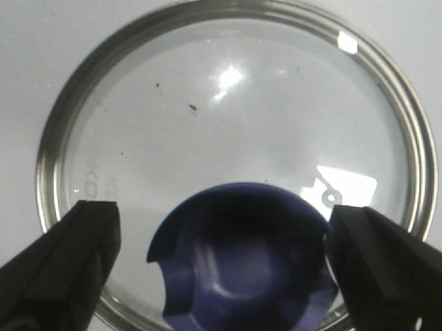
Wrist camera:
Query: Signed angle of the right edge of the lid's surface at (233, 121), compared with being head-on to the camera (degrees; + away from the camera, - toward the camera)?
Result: 2
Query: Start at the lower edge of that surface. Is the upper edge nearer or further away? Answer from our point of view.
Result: Nearer.
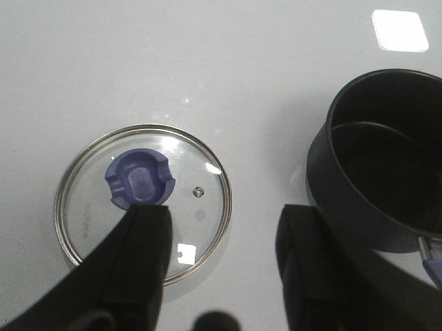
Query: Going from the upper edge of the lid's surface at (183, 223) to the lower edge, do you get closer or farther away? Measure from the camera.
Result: Closer.
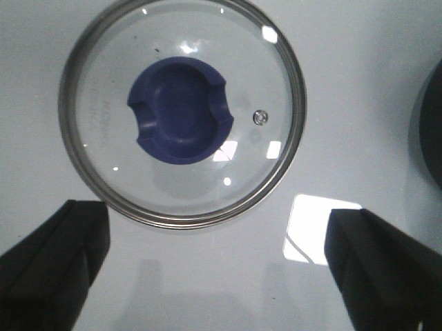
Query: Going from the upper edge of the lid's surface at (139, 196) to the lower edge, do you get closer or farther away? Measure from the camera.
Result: Farther away.
